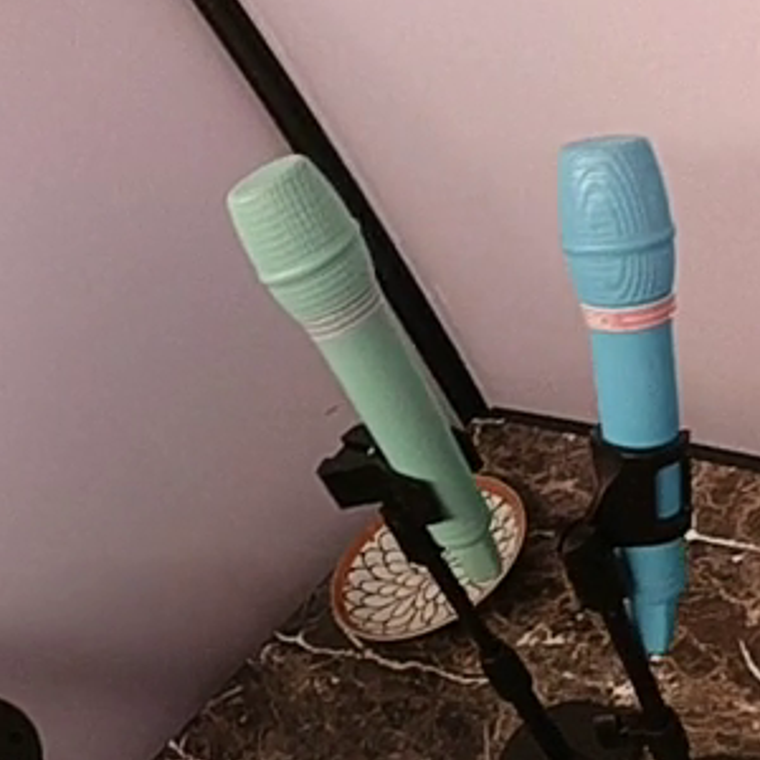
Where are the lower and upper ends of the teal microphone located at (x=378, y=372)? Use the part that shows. (x=498, y=576) and (x=253, y=172)
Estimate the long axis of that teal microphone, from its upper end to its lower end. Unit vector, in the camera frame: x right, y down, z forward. (0.45, 0.75, 0.49)
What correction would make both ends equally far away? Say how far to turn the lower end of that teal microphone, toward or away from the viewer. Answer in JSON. {"turn": "toward", "degrees": 31}
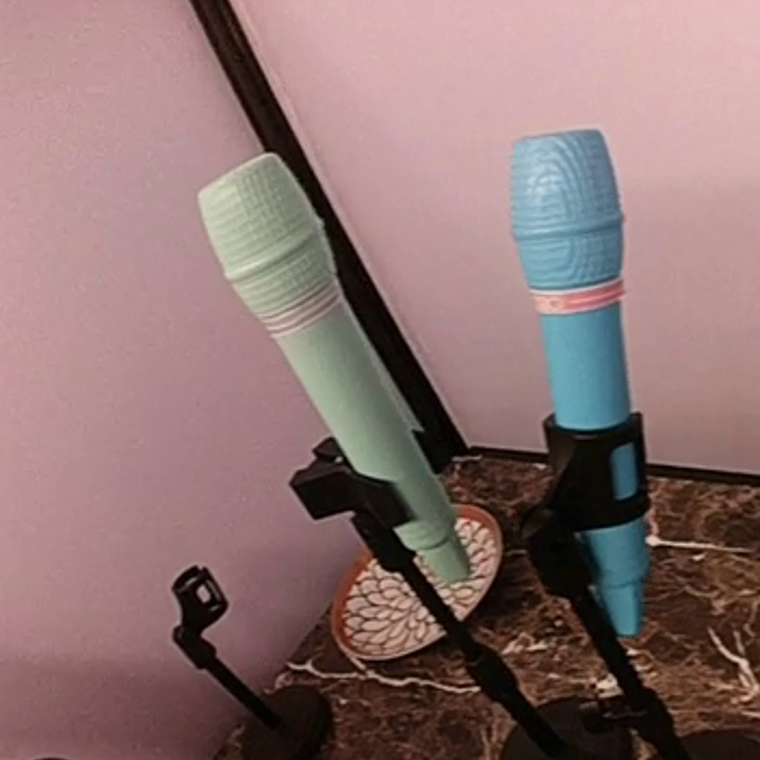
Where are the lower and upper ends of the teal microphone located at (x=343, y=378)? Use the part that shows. (x=468, y=576) and (x=230, y=172)
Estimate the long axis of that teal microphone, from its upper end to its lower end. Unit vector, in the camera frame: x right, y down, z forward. (0.46, 0.78, 0.41)
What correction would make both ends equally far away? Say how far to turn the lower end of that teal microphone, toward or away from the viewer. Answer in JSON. {"turn": "toward", "degrees": 25}
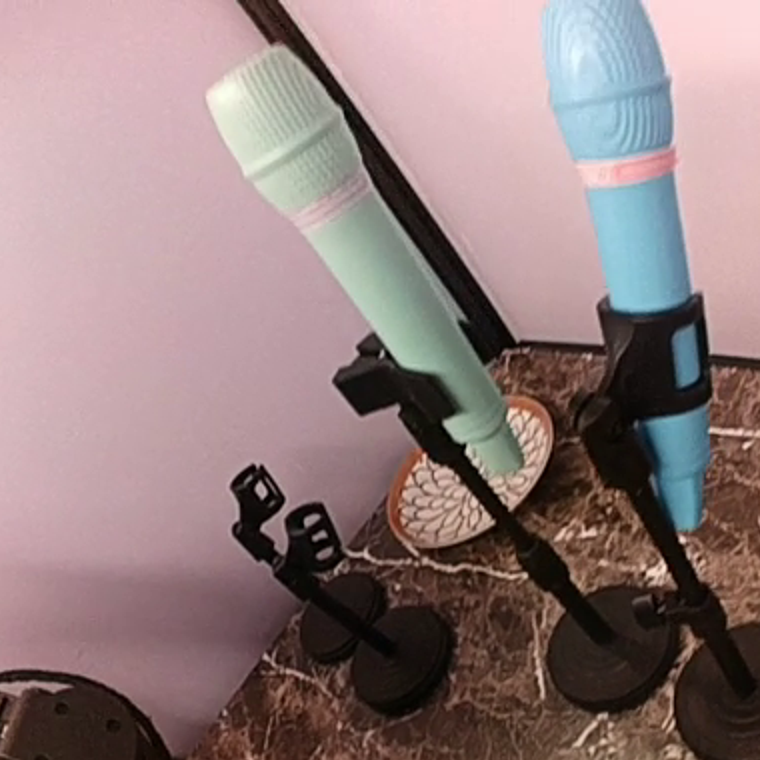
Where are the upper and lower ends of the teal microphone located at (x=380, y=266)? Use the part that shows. (x=238, y=66) and (x=520, y=467)
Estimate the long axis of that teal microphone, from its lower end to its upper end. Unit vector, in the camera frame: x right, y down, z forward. (-0.55, -0.68, -0.49)
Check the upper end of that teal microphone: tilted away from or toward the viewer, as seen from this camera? Toward
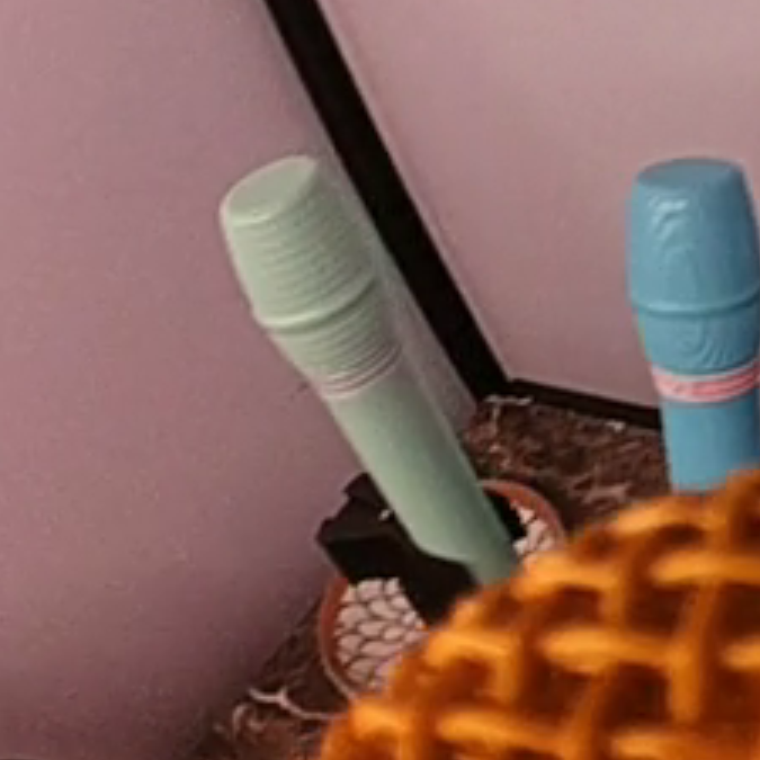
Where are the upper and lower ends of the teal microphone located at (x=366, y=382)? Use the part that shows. (x=259, y=169) and (x=488, y=586)
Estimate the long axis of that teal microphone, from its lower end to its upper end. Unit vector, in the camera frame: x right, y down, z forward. (-0.39, -0.72, -0.57)
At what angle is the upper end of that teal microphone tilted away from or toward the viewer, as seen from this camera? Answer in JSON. {"direction": "toward", "degrees": 36}
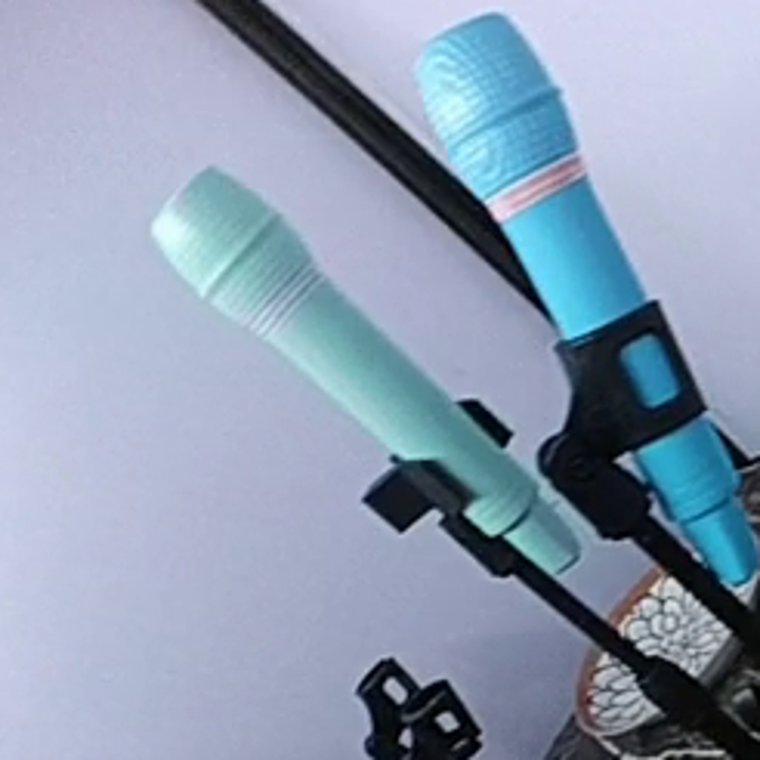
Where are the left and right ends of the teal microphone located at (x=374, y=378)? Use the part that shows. (x=176, y=193) and (x=574, y=562)
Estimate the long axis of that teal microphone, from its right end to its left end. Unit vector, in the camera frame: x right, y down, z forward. (-0.73, -0.67, -0.13)
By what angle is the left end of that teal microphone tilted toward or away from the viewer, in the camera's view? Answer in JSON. {"direction": "toward", "degrees": 8}
